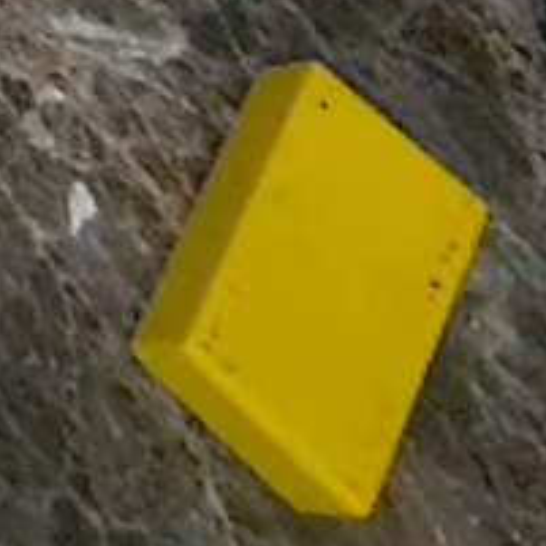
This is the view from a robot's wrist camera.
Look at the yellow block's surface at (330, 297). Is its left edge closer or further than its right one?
Closer.
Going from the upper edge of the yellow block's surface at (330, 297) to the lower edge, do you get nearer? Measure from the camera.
Yes.
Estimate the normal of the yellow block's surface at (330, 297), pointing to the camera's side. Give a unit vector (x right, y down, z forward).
(0.60, -0.16, -0.78)
